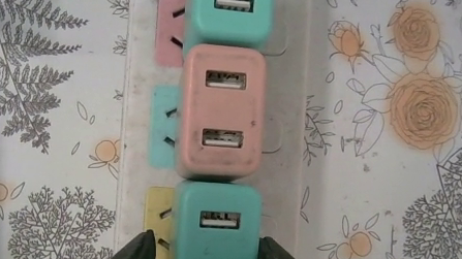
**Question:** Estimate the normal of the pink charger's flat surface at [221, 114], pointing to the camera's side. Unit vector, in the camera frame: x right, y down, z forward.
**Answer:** (0.17, -0.16, -0.97)

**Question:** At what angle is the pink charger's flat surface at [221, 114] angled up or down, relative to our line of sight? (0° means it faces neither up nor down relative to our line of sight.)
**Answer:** 11° up.

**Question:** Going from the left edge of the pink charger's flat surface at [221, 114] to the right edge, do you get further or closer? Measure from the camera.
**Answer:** Further.

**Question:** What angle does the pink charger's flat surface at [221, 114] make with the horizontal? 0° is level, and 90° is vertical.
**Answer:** 0°.

